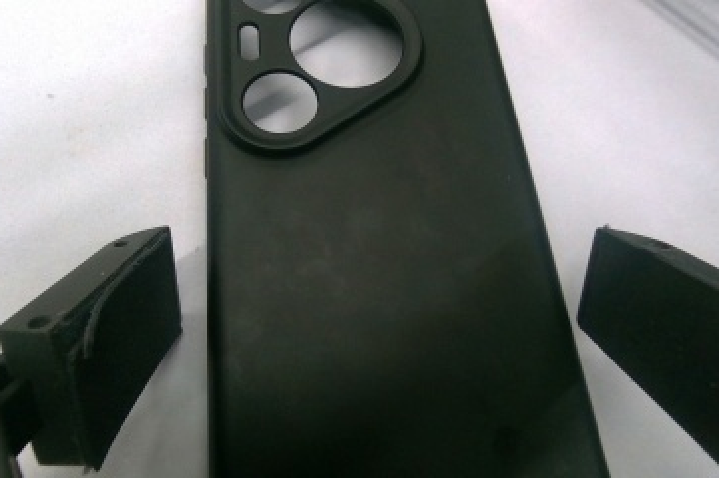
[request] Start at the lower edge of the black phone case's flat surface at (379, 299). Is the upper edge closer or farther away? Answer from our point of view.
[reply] Farther away
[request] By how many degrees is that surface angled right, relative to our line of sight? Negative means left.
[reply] 9
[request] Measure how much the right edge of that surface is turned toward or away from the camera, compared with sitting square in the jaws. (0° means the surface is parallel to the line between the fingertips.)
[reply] Away from the camera by 3°
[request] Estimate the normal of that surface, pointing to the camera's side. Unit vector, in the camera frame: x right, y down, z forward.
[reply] x=0.11, y=-0.31, z=-0.94
